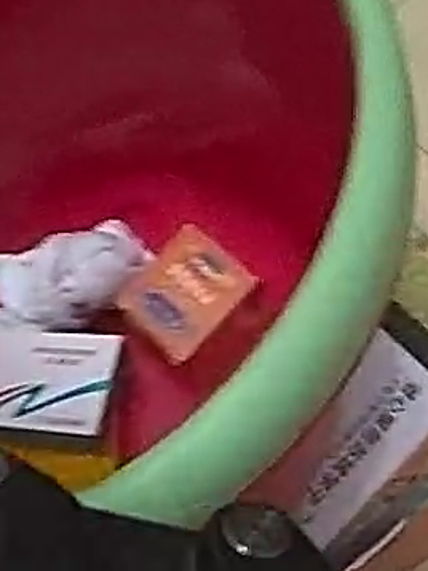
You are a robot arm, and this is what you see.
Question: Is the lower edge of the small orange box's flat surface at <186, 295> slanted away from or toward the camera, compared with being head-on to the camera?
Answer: toward

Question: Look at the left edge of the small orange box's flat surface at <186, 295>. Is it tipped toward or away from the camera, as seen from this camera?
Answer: away

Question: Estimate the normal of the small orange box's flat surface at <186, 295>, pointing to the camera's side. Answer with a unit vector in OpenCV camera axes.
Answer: (-0.17, -0.30, -0.94)

